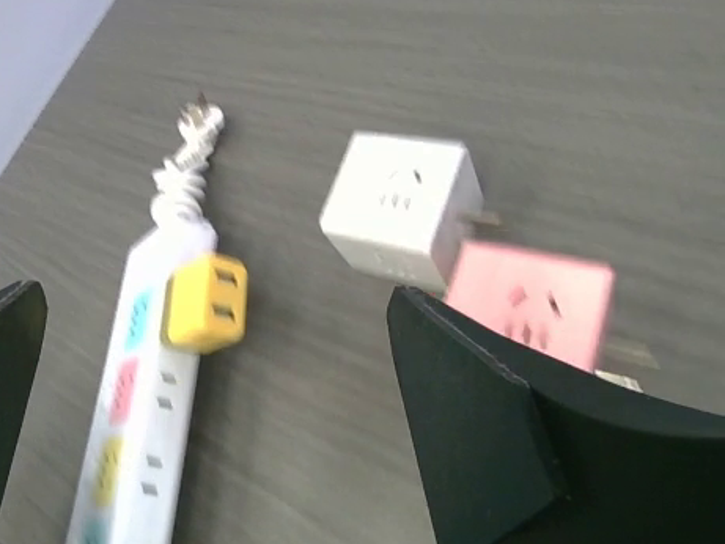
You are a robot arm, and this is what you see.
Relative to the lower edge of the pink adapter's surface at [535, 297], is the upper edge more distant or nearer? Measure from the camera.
More distant
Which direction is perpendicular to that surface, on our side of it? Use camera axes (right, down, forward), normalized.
[-0.29, -0.37, -0.88]
